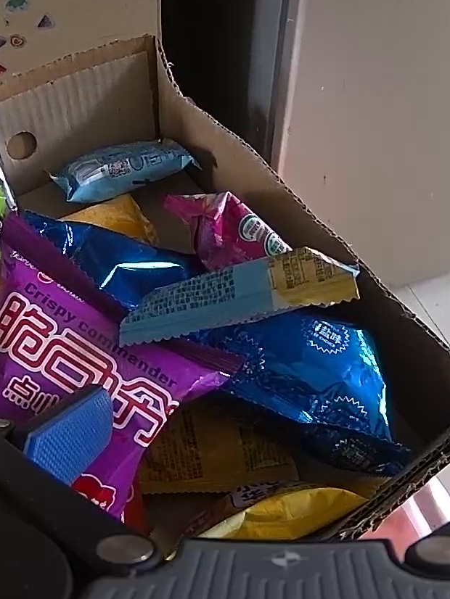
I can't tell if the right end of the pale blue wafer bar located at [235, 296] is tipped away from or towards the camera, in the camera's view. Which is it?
towards

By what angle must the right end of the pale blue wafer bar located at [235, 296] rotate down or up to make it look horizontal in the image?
turn it 14 degrees down

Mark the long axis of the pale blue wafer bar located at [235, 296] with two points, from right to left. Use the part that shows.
[355, 265] and [114, 326]

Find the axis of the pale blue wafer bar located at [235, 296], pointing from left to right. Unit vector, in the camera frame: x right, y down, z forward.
(0.95, -0.24, -0.21)

